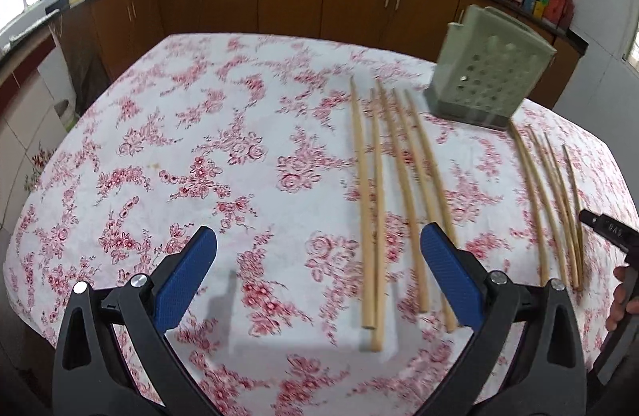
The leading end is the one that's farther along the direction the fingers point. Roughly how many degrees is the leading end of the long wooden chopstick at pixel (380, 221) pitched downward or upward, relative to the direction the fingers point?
34 deg up

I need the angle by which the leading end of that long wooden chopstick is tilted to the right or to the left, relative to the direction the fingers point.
7 deg right

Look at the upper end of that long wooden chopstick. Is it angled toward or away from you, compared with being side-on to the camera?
away

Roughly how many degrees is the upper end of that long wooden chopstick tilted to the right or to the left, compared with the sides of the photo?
1 deg left

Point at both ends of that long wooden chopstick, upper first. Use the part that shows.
(371, 90) and (377, 351)

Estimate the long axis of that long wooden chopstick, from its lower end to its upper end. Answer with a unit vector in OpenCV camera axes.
[0.10, -0.87, 0.48]

